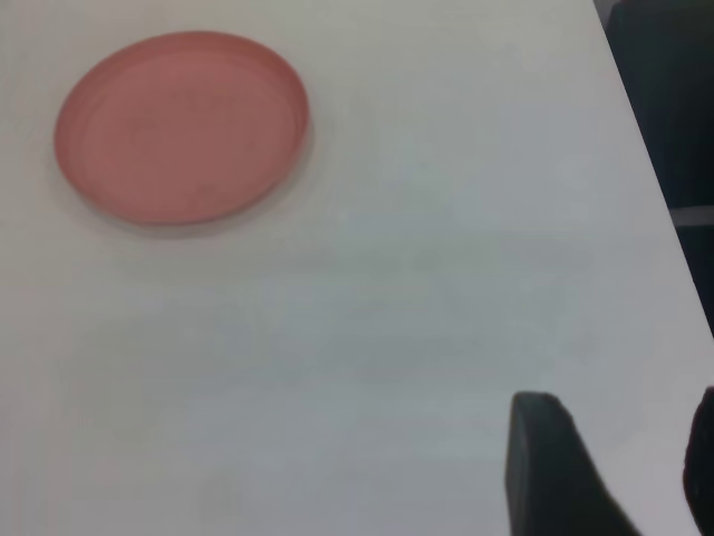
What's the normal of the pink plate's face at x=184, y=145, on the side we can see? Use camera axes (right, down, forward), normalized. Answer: (0.00, -0.50, -0.87)
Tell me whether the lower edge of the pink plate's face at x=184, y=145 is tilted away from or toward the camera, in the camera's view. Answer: toward
